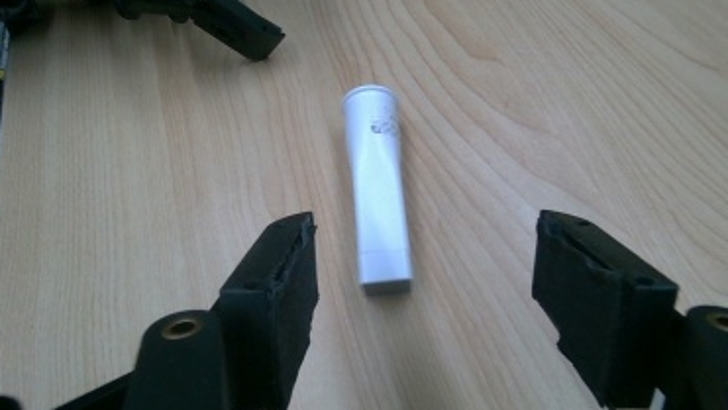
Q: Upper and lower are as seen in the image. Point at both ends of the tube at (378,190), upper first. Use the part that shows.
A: (367,85) and (388,294)
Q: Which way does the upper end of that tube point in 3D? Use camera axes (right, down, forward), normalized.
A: (-0.08, -0.89, 0.44)
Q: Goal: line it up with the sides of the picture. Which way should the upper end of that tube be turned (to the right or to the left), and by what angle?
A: Turn it 6° to the right.
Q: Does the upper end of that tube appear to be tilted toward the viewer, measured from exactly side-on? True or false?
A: False.
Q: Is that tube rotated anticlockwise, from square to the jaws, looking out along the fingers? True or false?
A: True.
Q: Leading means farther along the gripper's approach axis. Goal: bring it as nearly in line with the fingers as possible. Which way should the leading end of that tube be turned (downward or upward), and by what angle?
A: Turn it 47° downward.
